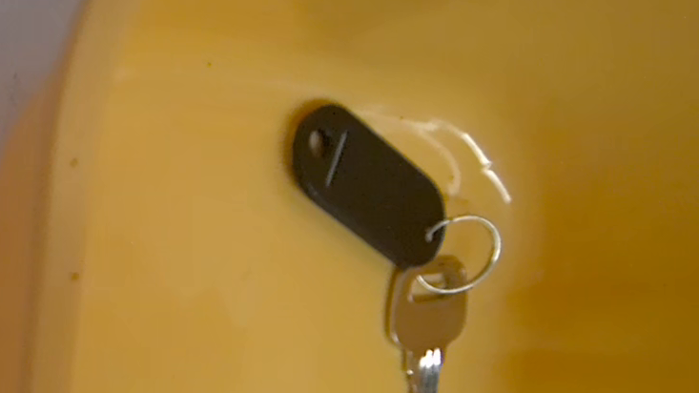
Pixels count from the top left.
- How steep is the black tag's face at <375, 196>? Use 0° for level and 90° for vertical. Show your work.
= Normal (right, down, forward): [0.69, 0.02, -0.73]
Up: [0.70, -0.06, -0.71]
Result: 5 degrees
